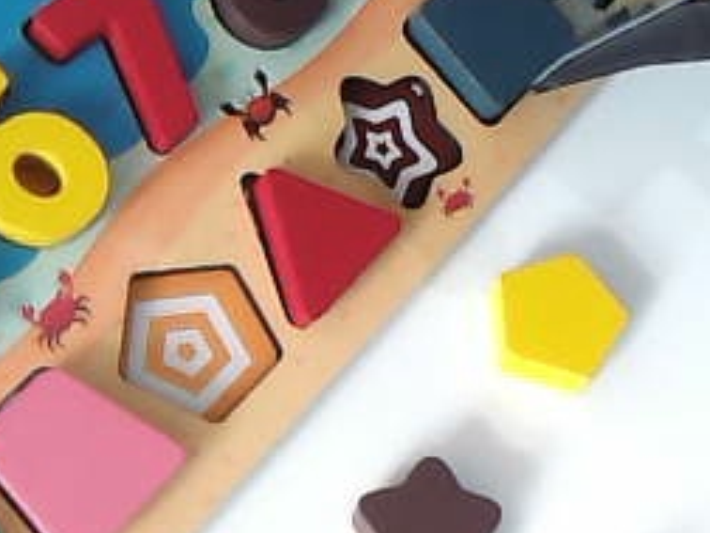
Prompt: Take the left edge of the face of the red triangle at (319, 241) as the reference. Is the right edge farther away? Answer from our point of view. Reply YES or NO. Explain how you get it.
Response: Normal (right, down, forward): x=0.39, y=-0.27, z=-0.88
Result: YES

